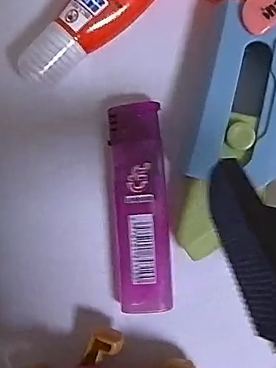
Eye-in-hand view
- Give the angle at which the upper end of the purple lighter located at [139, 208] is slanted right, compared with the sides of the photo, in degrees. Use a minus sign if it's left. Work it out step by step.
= Ends: upper [131, 102]; lower [146, 313]
Result: -4
